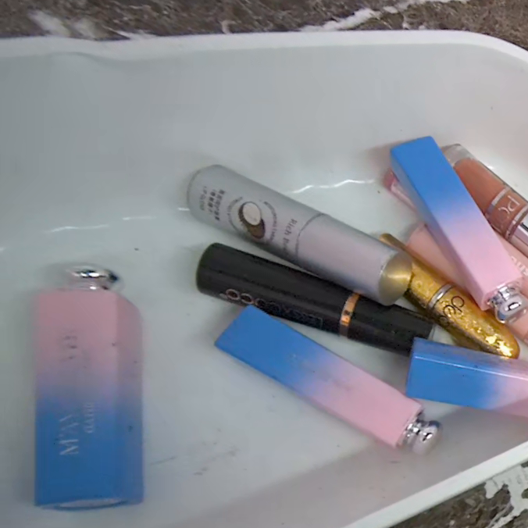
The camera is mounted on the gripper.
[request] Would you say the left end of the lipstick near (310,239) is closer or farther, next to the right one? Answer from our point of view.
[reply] farther
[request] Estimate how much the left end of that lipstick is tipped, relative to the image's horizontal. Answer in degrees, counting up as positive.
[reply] 25
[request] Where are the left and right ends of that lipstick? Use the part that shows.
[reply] (189,182) and (406,285)
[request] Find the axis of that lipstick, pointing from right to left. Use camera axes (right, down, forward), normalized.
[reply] [-0.76, -0.37, 0.54]
